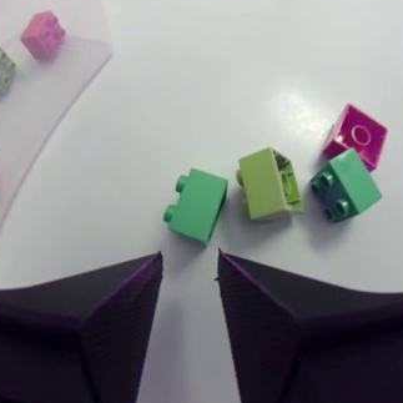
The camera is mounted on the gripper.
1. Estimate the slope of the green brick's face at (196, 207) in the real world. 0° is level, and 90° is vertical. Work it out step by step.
Normal (right, down, forward): (-0.02, -0.24, -0.97)
Up: (-0.05, -0.23, -0.97)
Result: 1°
